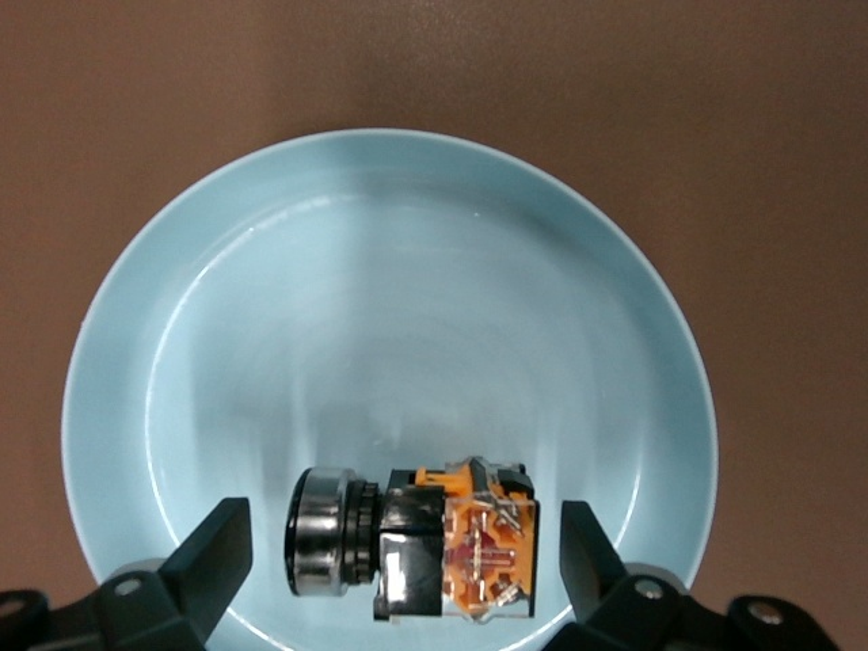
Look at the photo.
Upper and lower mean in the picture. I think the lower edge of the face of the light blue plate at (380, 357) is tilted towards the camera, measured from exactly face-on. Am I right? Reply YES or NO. NO
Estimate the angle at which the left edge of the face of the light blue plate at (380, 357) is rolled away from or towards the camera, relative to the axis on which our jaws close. 2 degrees away.
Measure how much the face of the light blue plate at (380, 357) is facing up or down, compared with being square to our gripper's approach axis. 4 degrees down.
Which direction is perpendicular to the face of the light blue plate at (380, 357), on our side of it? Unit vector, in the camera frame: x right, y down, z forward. (-0.04, 0.14, -0.99)
